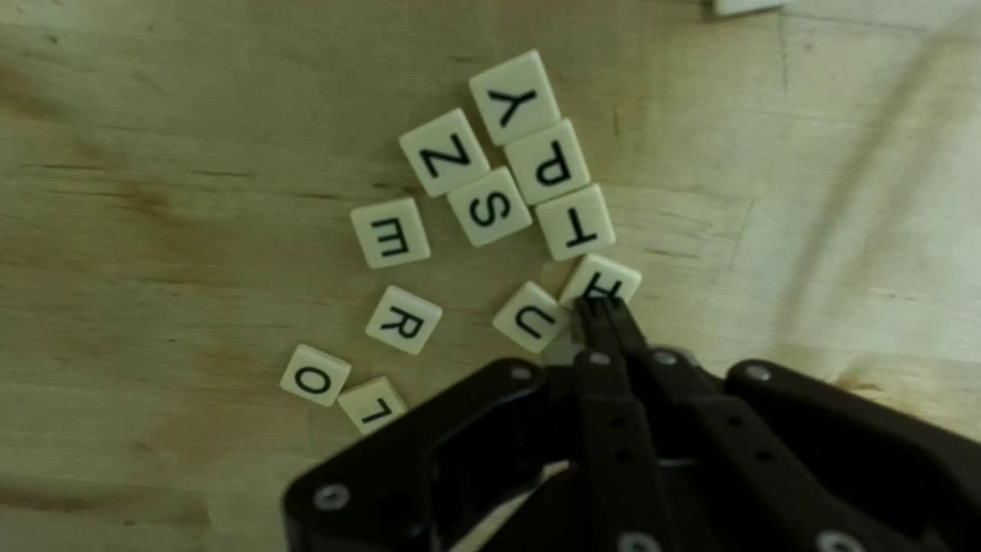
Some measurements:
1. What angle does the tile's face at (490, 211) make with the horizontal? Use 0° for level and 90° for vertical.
1°
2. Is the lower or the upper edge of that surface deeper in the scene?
lower
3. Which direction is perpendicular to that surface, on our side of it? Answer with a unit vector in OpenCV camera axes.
x=-0.02, y=0.46, z=-0.89
